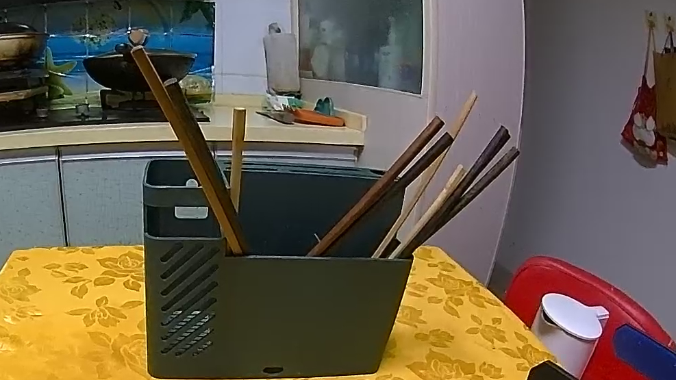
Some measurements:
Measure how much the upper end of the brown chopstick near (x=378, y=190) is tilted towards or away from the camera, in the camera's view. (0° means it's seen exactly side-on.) 7 degrees towards the camera
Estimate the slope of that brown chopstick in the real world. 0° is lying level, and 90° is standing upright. 55 degrees
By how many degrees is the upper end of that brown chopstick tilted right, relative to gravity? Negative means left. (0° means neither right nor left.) 34
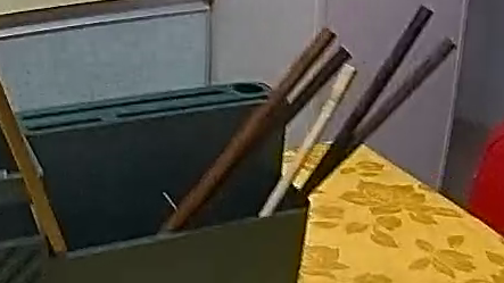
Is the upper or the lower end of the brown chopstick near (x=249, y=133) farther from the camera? the lower end
